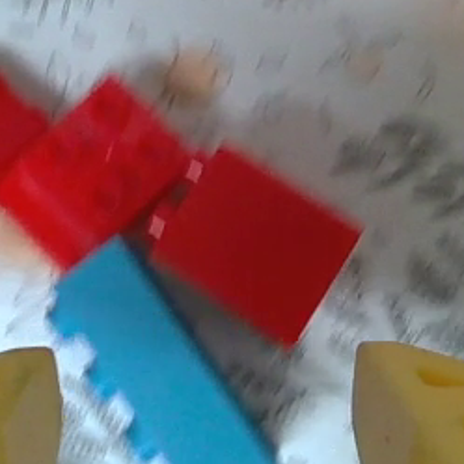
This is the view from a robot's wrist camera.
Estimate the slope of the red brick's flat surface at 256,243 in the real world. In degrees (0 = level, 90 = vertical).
1 deg
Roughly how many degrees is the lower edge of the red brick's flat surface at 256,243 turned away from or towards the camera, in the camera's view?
Towards the camera by 4 deg
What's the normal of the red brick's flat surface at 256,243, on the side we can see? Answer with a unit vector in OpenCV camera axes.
x=-0.02, y=-0.08, z=-1.00
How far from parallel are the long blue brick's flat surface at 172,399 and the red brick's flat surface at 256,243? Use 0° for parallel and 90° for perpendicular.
0 deg
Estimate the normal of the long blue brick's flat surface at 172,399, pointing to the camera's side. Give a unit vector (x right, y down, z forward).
x=-0.02, y=-0.08, z=-1.00
